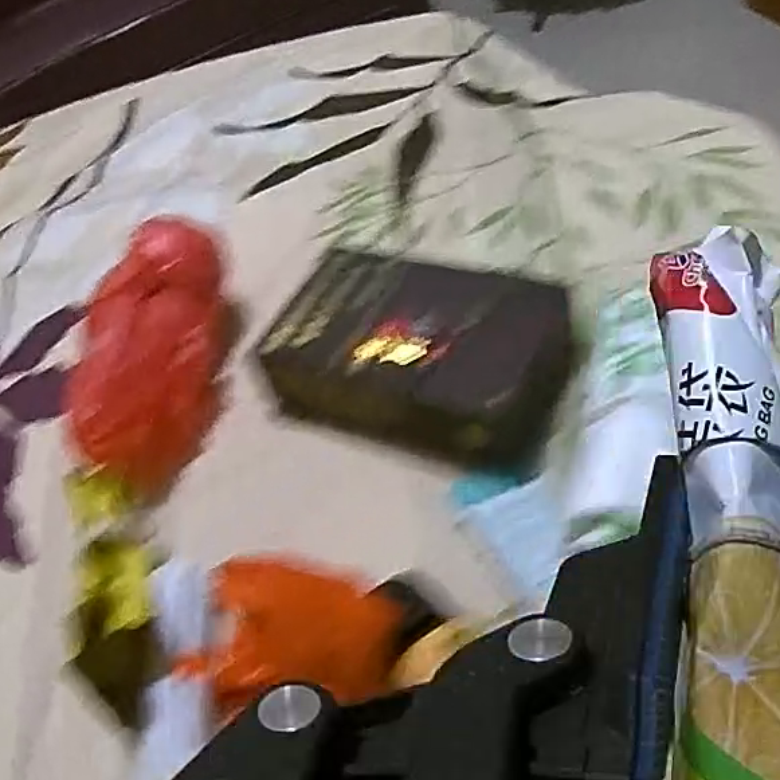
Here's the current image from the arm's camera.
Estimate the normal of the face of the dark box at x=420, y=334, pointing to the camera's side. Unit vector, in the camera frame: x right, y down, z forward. x=-0.27, y=-0.66, z=-0.70
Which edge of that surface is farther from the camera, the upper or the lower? upper
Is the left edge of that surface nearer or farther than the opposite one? farther
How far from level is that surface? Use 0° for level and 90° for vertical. 1 degree
